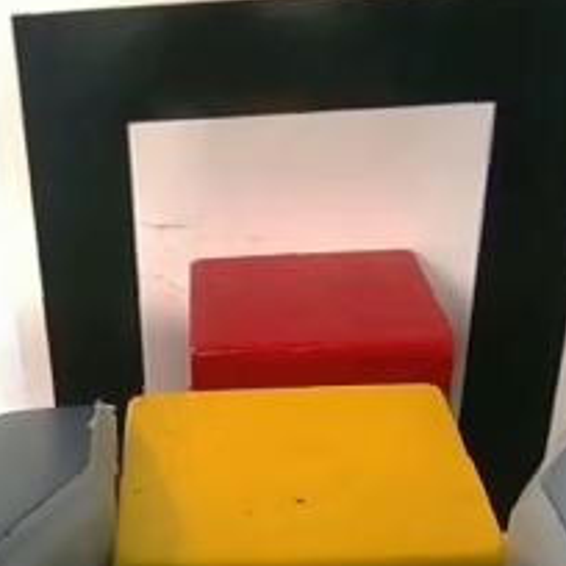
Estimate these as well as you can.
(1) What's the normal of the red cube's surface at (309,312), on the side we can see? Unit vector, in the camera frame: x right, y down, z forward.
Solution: [-0.01, -0.92, -0.38]
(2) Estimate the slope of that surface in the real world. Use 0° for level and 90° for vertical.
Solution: 89 deg
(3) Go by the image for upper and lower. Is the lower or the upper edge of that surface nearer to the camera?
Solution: lower
